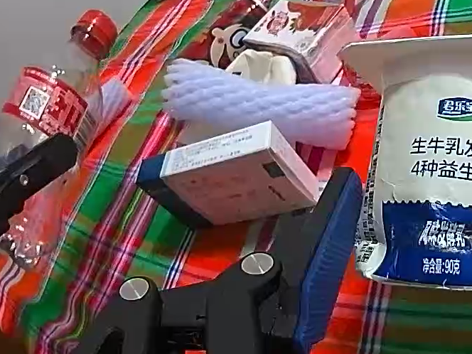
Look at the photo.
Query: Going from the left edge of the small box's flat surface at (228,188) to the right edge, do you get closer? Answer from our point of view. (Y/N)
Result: Y
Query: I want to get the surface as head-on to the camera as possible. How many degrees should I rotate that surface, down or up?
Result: turn it up by 56°
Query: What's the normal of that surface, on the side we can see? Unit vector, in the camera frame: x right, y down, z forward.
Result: (-0.16, 0.80, -0.58)
